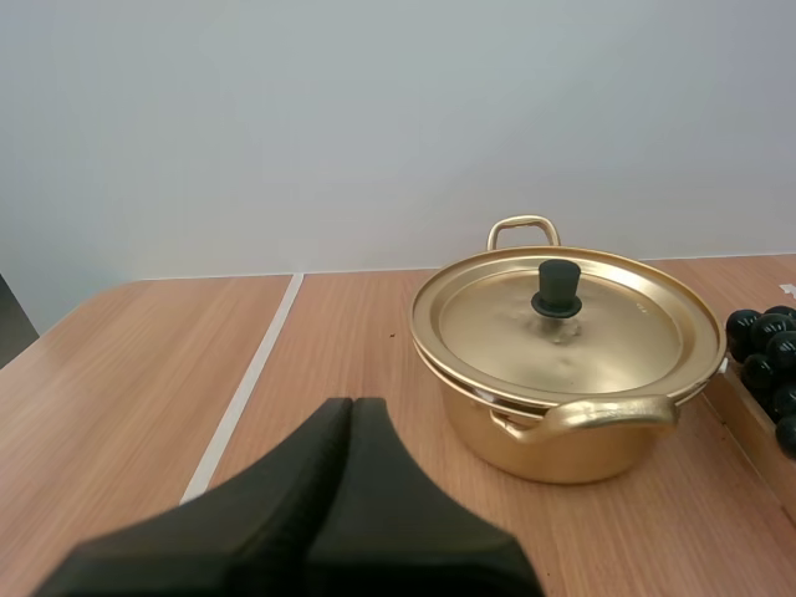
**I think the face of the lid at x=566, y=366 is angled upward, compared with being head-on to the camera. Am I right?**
yes

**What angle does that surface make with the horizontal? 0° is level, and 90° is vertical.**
2 deg

